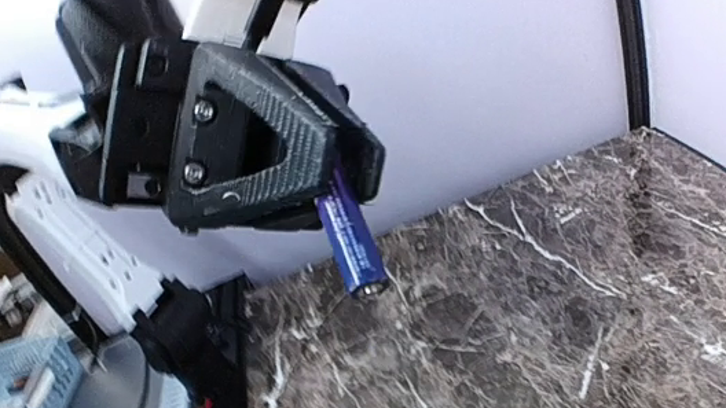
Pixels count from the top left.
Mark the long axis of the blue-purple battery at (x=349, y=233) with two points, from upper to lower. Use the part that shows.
(x=327, y=170) and (x=371, y=296)
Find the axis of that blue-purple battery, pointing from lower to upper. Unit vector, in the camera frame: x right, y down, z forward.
[-0.31, -0.82, 0.47]
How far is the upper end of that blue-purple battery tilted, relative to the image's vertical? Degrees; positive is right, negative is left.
-19
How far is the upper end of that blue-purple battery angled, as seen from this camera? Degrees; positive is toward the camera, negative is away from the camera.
-26
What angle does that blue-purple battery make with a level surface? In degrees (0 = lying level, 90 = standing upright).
33 degrees
